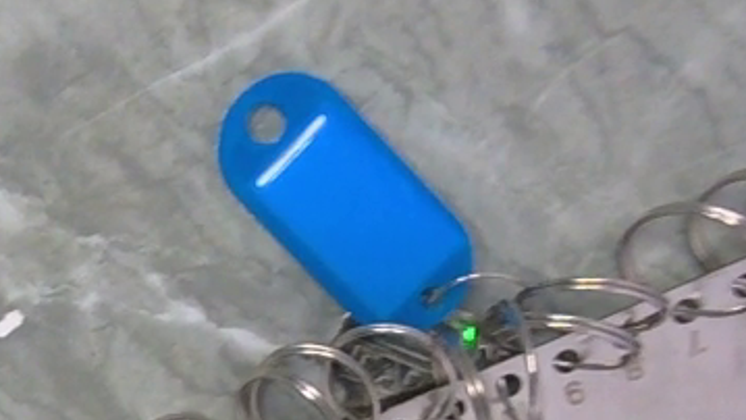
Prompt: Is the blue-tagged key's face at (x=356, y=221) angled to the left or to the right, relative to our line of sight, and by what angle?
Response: 6° to the right.

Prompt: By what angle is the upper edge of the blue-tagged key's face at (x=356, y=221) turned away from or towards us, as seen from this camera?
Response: 6° towards us.

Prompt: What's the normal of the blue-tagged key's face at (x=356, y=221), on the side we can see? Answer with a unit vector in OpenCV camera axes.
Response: (0.12, 0.08, -0.99)

